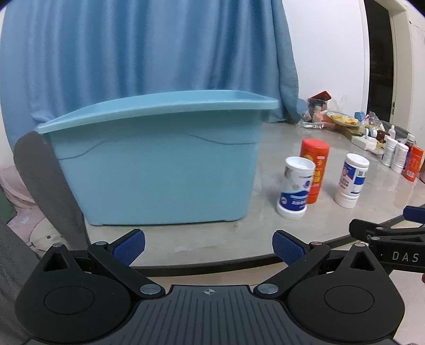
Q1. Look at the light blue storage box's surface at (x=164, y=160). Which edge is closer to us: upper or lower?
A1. the upper edge

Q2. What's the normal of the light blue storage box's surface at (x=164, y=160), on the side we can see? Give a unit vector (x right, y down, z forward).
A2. (0.09, 0.53, -0.85)

